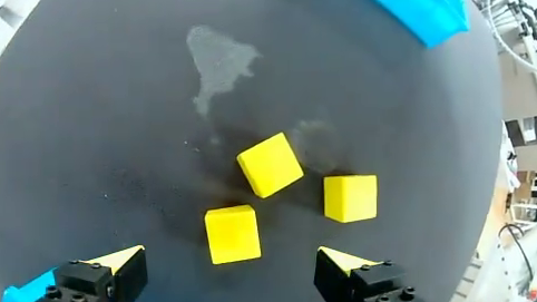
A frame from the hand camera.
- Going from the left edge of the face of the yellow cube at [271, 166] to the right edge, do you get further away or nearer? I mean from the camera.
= Further away.
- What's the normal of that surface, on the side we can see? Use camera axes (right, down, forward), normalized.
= x=0.22, y=-0.09, z=-0.97
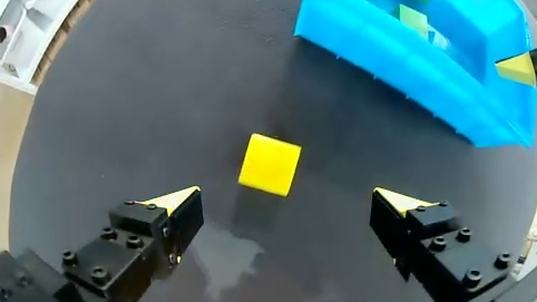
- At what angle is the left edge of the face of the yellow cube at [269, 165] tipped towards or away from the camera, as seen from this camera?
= 3° towards the camera.
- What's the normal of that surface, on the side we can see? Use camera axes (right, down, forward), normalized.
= x=0.05, y=-0.02, z=-1.00
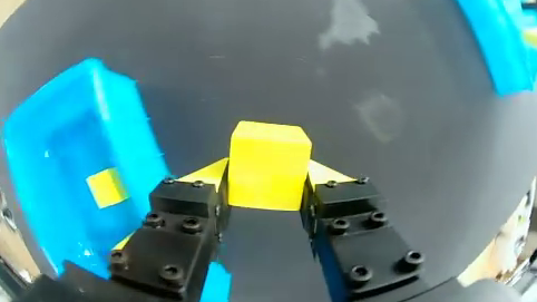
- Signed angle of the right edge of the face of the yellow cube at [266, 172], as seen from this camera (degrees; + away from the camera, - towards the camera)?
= -3
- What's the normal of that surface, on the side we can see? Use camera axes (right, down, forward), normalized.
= x=-0.04, y=0.34, z=-0.94
